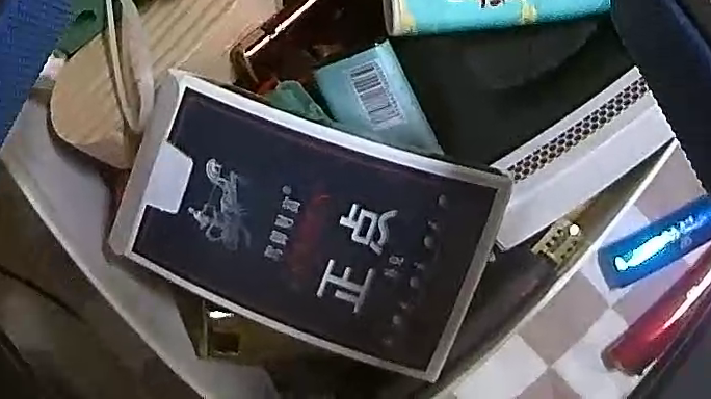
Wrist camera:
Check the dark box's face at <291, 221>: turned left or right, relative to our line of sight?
Left
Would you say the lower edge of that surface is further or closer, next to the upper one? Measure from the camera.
Further
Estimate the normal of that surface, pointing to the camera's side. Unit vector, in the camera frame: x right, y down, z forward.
x=-0.18, y=0.15, z=-0.97
